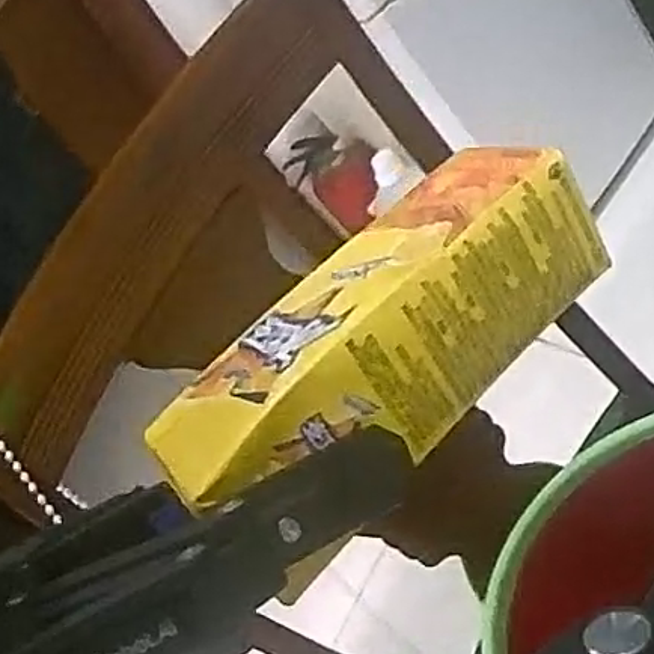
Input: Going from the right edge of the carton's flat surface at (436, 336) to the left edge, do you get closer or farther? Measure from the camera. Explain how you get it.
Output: Normal (right, down, forward): [0.32, 0.10, -0.94]
Result: closer
